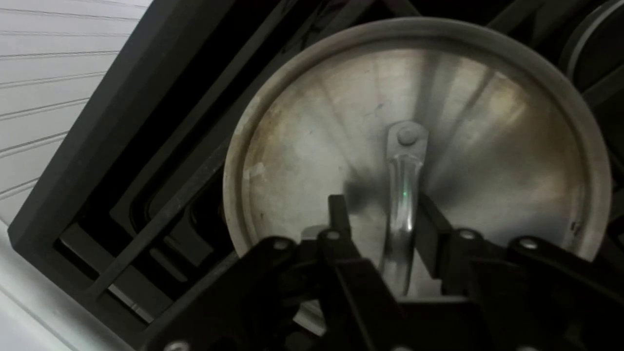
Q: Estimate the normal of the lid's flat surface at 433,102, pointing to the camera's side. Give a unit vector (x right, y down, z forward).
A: [-0.16, 0.28, -0.95]
